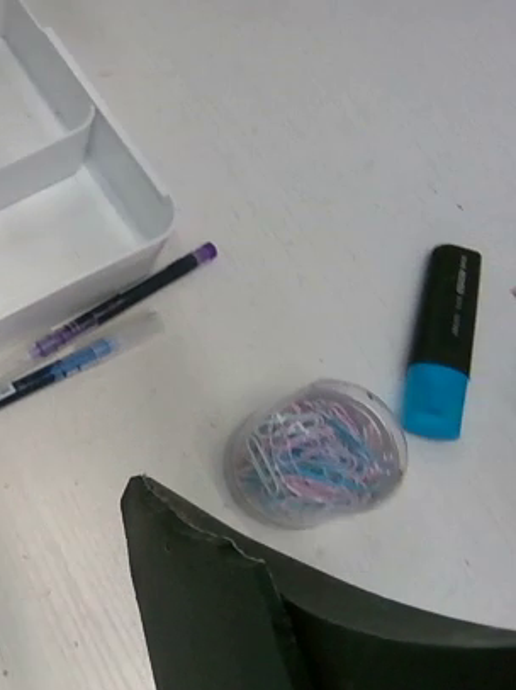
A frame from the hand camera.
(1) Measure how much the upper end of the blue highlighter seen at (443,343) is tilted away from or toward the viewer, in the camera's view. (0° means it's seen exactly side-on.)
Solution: 32 degrees away.
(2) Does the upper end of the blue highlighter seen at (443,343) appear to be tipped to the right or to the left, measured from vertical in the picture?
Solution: Right.
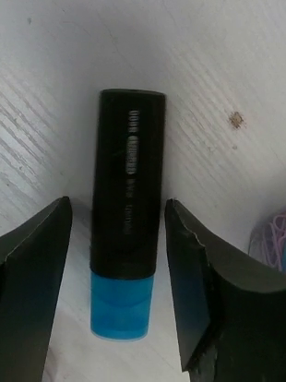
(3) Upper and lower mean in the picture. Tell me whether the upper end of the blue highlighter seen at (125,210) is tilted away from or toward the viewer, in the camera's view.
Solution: Toward.
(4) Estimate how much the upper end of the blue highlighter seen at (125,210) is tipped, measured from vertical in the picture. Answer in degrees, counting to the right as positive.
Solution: 2
